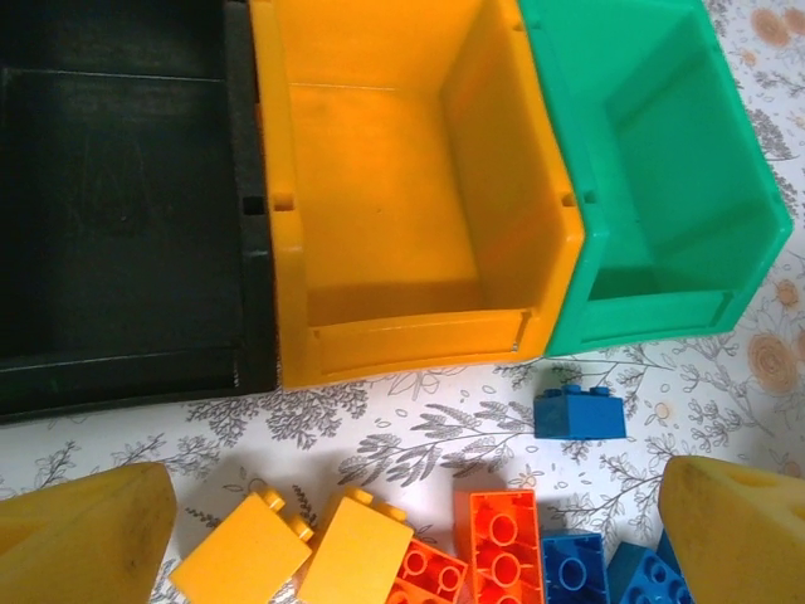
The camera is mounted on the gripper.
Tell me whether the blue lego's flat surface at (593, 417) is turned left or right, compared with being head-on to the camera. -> right
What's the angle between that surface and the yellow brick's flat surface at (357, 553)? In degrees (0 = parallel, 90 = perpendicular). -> 2 degrees
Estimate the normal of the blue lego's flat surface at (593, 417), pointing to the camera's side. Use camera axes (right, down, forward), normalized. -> x=0.26, y=-0.27, z=-0.93
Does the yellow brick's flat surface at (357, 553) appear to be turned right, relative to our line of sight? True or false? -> true
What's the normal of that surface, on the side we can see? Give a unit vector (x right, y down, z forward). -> x=0.25, y=-0.31, z=-0.92
